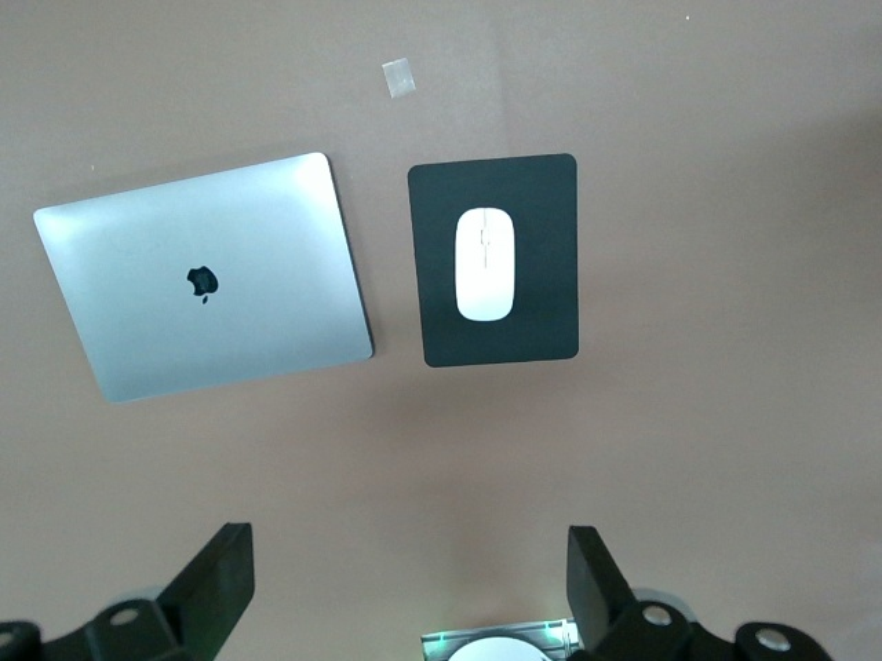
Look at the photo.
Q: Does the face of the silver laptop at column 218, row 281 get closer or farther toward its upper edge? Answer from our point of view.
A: closer
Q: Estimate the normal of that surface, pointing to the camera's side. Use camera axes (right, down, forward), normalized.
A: [-0.03, 0.29, -0.96]
